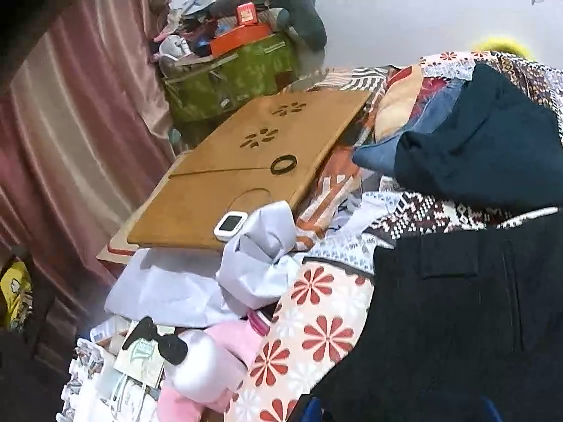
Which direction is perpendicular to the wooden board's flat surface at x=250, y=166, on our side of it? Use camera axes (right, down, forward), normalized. (-0.29, -0.73, -0.62)
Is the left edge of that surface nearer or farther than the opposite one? farther
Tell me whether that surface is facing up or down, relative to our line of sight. up
